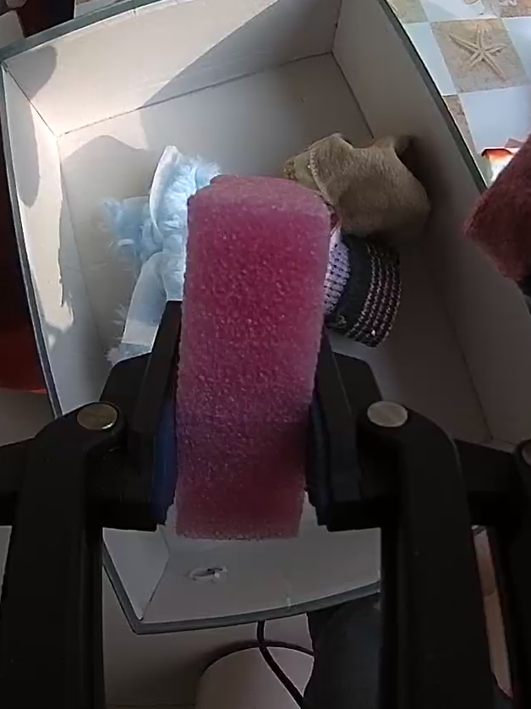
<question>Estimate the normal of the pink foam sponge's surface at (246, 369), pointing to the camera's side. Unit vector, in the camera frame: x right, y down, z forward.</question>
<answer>[0.04, 0.39, -0.92]</answer>
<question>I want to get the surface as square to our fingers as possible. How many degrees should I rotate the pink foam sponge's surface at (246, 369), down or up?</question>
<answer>turn it 11° down</answer>
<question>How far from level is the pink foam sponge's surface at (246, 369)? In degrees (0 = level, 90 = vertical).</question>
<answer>23°</answer>
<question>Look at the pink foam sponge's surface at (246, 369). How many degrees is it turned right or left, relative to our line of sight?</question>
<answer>1° right</answer>
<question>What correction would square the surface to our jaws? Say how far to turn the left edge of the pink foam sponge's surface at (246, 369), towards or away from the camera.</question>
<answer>turn it 1° towards the camera</answer>
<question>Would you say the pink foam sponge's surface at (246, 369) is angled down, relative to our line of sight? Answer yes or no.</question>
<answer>yes</answer>
